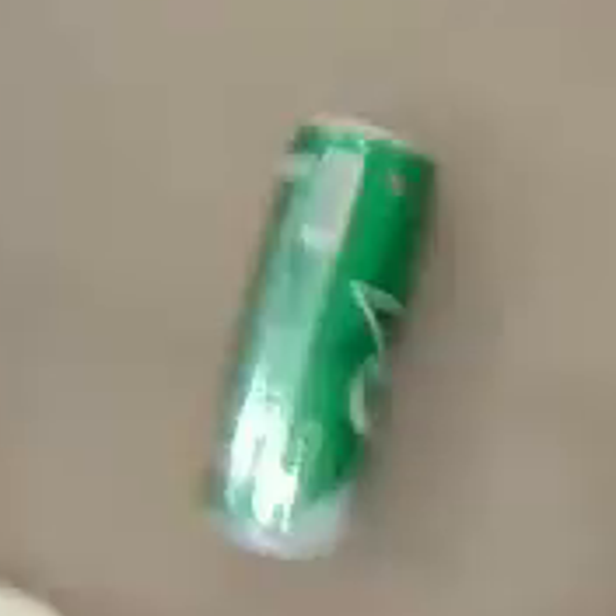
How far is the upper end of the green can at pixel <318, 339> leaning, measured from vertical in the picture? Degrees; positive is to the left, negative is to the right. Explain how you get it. Ends: upper <376, 126>; lower <272, 554>
Result: -14
